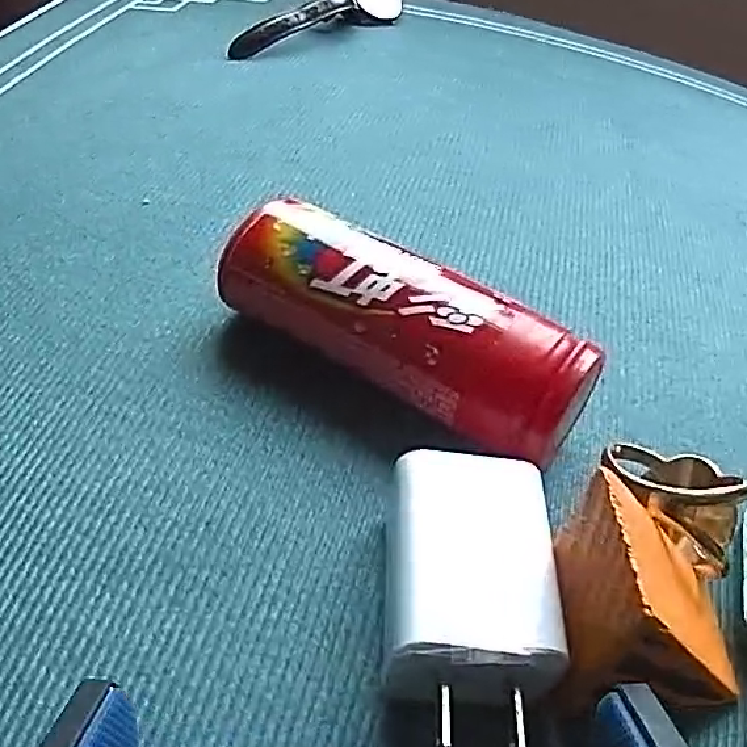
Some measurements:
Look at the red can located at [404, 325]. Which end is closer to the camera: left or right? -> the right end
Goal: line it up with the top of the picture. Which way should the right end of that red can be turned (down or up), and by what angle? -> turn it up by 28°
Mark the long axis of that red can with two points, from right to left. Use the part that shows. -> [576, 420] and [230, 235]
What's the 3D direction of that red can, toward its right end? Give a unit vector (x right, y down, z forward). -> (0.83, 0.47, -0.32)
